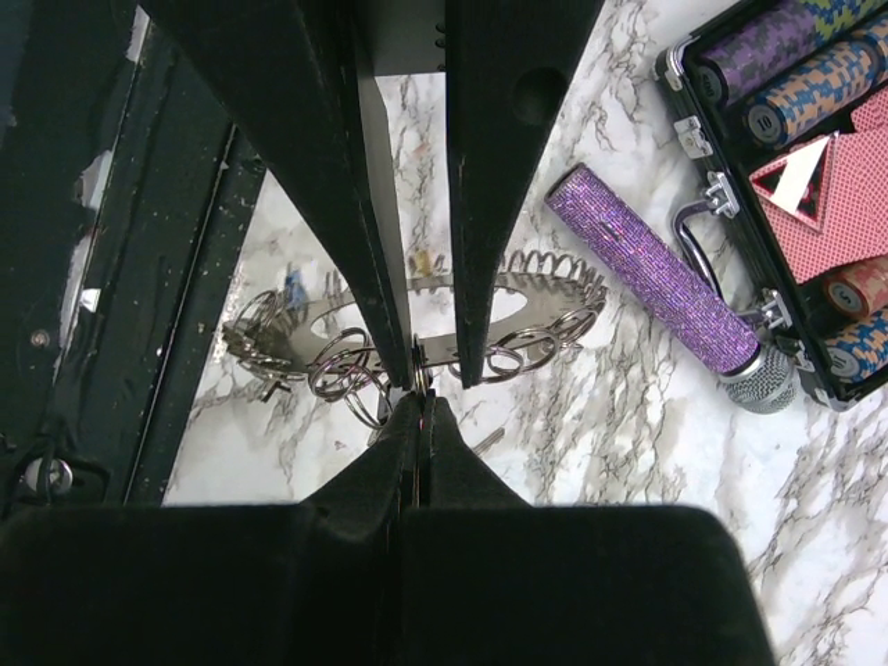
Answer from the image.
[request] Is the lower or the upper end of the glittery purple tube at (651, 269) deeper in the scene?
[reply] the lower end
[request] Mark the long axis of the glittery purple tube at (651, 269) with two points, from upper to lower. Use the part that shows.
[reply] (563, 178) and (744, 367)
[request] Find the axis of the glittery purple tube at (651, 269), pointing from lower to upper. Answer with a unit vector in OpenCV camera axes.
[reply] x=-0.73, y=-0.66, z=-0.18
